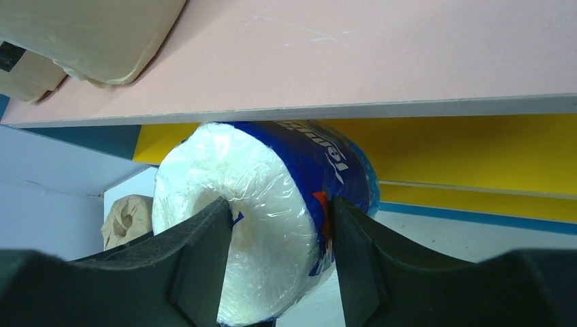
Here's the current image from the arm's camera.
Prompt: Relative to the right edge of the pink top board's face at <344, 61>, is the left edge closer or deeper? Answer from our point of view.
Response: deeper

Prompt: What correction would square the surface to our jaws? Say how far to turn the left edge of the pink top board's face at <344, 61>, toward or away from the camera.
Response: turn it 29° toward the camera

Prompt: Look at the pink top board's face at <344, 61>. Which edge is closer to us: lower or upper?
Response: the lower edge

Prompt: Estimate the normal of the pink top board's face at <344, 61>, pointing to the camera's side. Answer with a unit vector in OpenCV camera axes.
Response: (-0.48, -0.24, -0.85)

